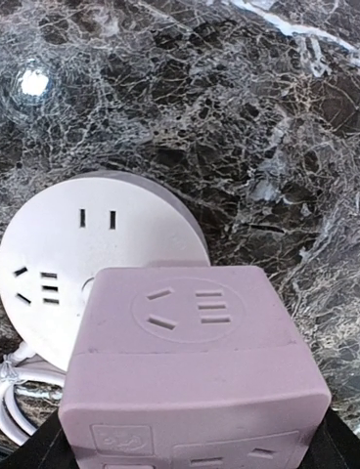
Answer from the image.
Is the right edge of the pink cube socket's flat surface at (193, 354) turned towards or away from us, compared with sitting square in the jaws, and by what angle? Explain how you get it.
Normal (right, down, forward): (0.04, -0.92, -0.39)
Line between the fingertips: (1.00, -0.01, -0.05)
Result: Away by 4 degrees.
